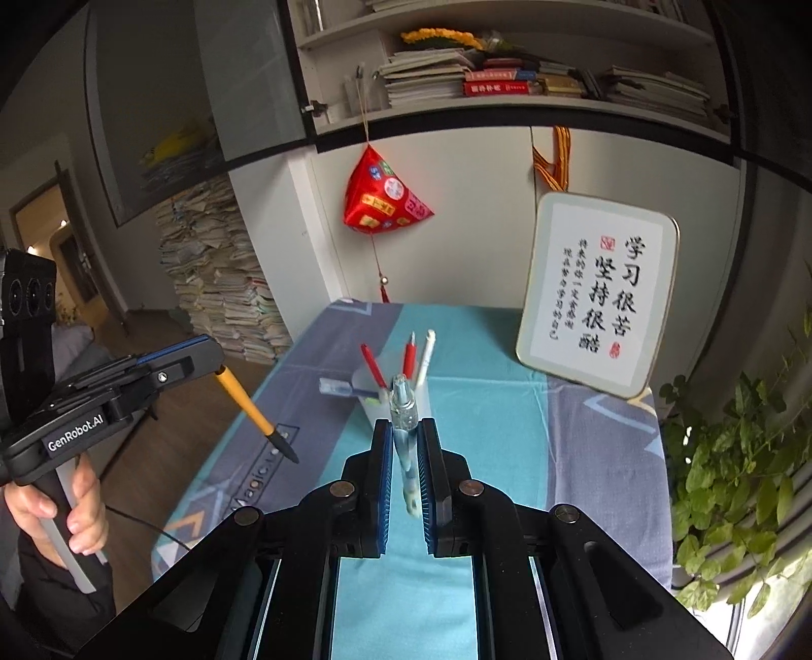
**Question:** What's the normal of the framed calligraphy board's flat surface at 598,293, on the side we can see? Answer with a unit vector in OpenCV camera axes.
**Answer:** [-0.61, 0.16, -0.78]

